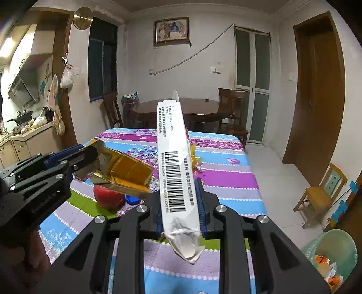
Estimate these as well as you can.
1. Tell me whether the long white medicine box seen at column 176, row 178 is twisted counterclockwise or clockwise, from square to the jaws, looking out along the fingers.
counterclockwise
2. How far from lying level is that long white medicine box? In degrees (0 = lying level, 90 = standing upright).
34°
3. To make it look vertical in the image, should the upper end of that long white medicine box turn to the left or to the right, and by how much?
turn it to the right by 6°
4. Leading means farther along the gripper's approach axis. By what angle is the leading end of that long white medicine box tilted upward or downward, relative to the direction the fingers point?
upward by 46°
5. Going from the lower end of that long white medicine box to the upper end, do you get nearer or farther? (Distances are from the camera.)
farther
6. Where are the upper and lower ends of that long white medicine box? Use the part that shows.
column 168, row 91 and column 187, row 264
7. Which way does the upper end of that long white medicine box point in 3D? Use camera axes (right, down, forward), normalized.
[-0.11, -0.86, 0.50]
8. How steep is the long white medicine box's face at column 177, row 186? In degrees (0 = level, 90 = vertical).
34°
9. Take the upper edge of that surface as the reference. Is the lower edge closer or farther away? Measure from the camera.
closer
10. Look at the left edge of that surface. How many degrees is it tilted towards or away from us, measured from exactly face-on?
away from us by 4°
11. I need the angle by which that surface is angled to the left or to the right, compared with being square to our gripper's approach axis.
to the left by 3°
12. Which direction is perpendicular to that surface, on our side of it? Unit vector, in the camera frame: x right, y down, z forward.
[-0.04, -0.50, -0.87]
